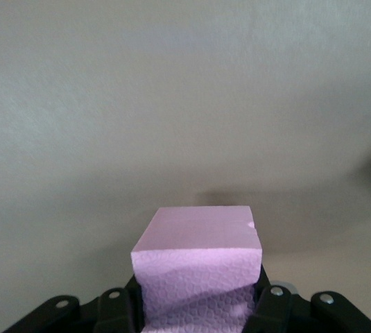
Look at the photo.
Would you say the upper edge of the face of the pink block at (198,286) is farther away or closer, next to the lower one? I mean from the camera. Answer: closer
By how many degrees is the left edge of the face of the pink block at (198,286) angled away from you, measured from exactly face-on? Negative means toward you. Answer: 4
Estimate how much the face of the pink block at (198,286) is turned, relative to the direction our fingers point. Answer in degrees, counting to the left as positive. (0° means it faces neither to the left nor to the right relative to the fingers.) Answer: 0
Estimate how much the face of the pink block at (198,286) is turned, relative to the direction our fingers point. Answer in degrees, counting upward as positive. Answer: -3
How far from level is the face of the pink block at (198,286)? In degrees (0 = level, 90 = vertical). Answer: 4 degrees
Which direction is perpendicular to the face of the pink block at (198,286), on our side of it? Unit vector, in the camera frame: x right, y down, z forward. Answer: (-0.11, 0.16, -0.98)
